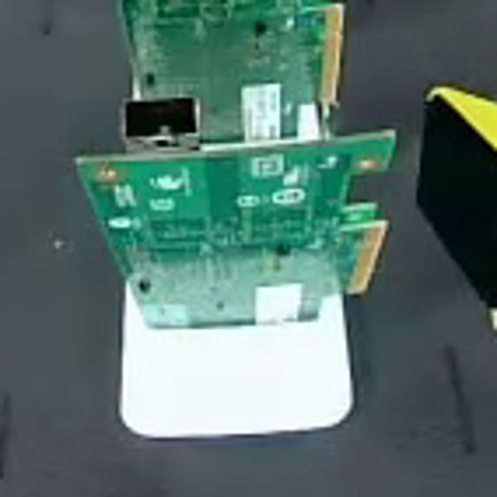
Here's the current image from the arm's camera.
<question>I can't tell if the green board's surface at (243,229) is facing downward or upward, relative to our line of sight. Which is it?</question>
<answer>down</answer>
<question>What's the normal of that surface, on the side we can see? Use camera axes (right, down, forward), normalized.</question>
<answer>[0.06, 0.92, -0.39]</answer>
